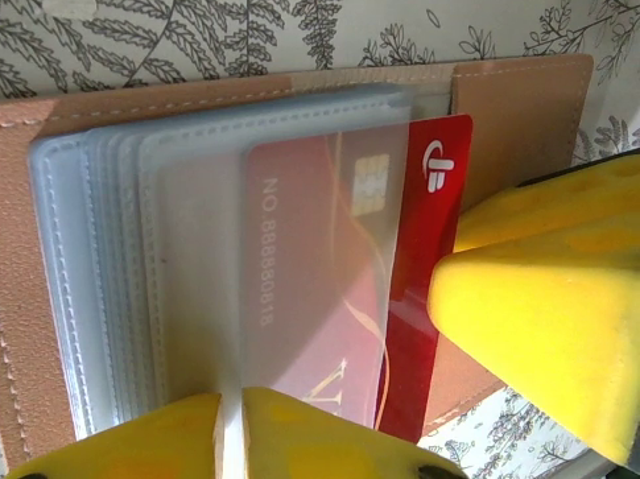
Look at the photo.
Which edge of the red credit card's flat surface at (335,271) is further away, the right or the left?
Right.
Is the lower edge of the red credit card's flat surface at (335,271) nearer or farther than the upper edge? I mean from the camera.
Farther.
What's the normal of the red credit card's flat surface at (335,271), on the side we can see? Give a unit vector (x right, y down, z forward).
(0.63, 0.34, -0.70)
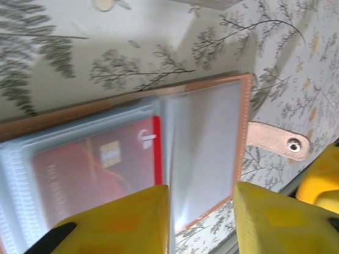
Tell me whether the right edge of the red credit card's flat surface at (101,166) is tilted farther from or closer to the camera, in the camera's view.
Farther.
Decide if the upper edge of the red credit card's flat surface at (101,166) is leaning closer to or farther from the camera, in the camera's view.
Closer.
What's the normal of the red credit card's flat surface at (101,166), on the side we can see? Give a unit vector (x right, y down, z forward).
(0.64, 0.31, -0.70)
